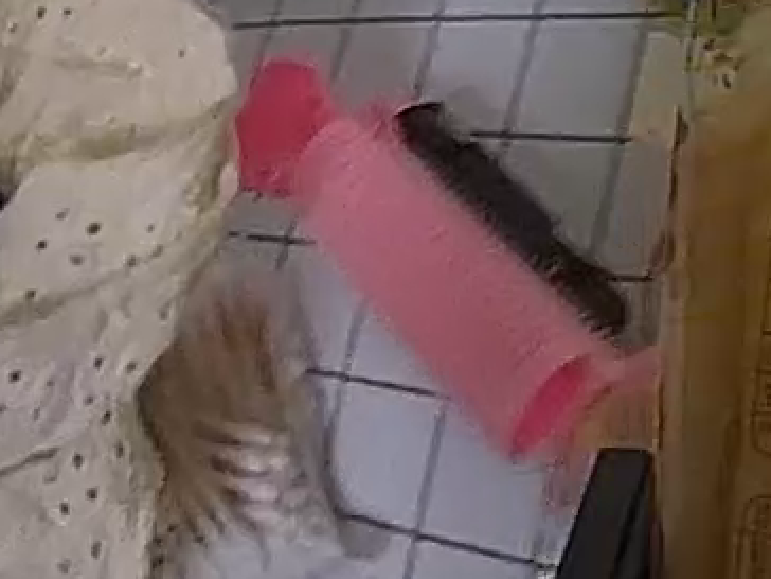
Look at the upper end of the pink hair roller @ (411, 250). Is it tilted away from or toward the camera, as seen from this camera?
away
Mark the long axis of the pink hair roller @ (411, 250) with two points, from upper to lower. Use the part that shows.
(251, 76) and (576, 420)
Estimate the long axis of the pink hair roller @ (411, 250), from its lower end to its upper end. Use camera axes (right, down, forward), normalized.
(-0.46, -0.51, 0.73)
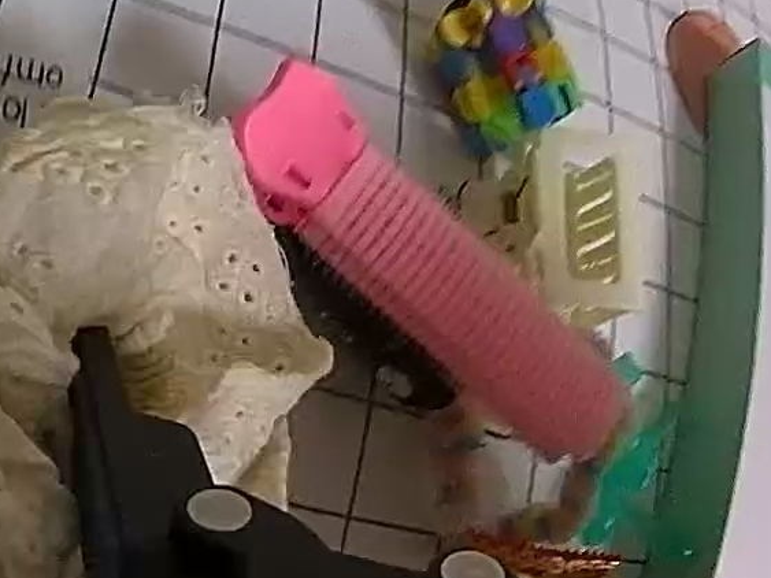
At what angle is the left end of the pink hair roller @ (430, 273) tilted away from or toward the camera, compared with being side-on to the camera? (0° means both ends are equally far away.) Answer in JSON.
{"direction": "toward", "degrees": 12}
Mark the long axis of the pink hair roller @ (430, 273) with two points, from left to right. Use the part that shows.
(244, 104) and (603, 447)
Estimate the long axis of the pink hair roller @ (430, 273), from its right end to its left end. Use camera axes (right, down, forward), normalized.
(-0.73, -0.66, -0.16)
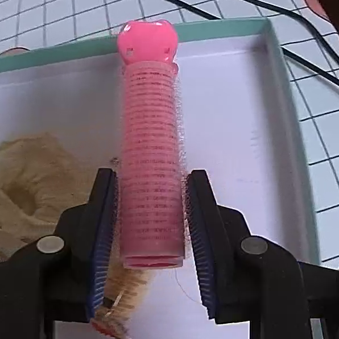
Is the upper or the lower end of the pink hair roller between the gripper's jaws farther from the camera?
the upper end
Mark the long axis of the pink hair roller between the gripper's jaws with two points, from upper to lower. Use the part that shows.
(148, 20) and (153, 268)
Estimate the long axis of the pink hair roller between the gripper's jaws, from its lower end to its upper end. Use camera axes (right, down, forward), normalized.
(-0.04, -0.93, 0.36)
